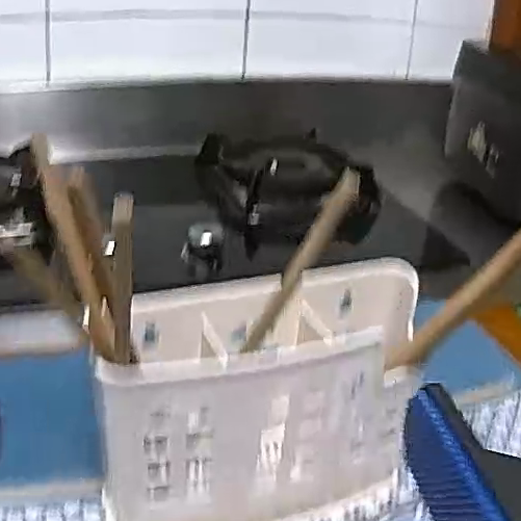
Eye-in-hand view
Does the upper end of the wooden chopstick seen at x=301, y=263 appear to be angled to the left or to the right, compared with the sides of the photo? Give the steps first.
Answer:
Ends: upper x=357, y=172; lower x=244, y=353
Result: to the right
